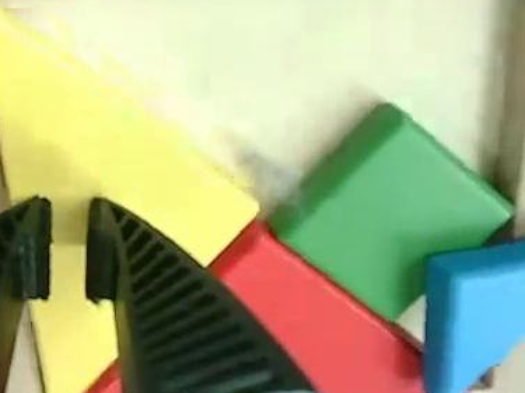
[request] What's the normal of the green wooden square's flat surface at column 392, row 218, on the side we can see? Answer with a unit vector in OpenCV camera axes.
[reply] [0.29, 0.47, -0.83]
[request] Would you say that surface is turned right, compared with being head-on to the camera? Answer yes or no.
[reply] Yes.
